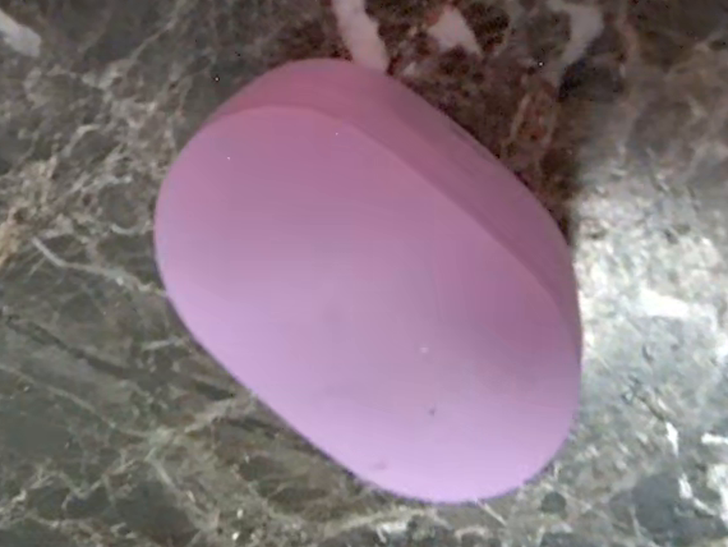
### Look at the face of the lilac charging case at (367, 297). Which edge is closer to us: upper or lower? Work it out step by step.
Normal (right, down, forward): (-0.25, 0.50, -0.83)
Result: the upper edge

